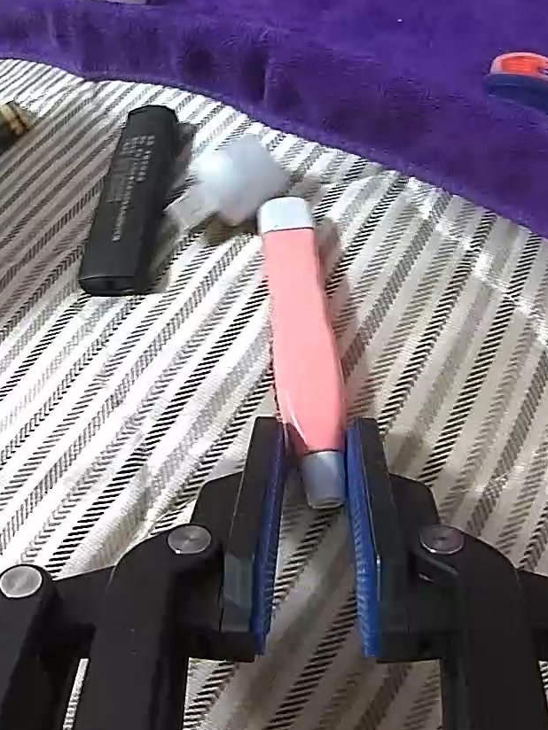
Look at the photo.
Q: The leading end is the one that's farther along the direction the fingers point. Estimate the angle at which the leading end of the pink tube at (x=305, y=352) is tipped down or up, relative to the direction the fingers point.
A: Up by 42 degrees.
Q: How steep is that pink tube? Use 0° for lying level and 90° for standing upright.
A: 1 degree.
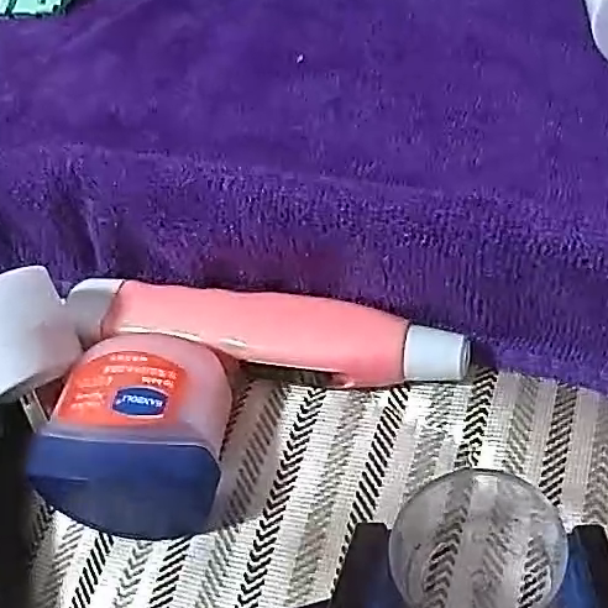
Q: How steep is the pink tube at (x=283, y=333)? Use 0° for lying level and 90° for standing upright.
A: 1 degree.
